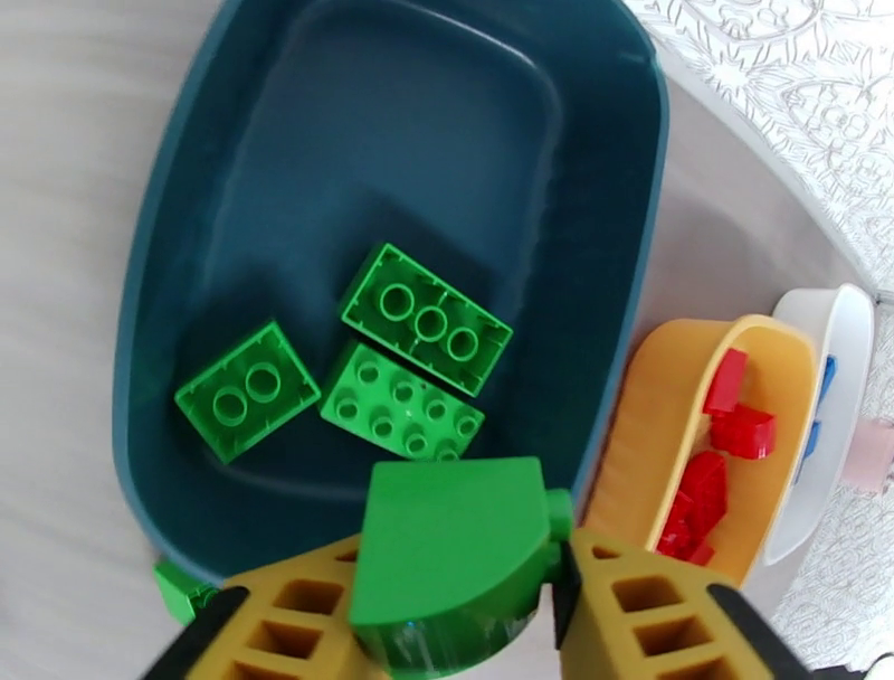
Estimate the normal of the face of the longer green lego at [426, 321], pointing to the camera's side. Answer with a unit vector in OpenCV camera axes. x=0.29, y=0.15, z=-0.95
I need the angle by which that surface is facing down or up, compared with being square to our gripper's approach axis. Up by 20 degrees.
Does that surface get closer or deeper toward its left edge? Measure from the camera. Closer.
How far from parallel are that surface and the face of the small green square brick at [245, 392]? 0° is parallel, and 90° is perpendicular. 8 degrees.
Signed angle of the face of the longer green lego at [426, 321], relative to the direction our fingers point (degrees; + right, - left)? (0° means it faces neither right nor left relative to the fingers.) 19
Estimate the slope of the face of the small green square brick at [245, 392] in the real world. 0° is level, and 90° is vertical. 2 degrees.
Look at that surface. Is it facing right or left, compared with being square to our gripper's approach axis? Right.
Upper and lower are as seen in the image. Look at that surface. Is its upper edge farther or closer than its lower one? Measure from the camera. Closer.
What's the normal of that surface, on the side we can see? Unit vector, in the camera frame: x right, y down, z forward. x=0.40, y=0.20, z=-0.89
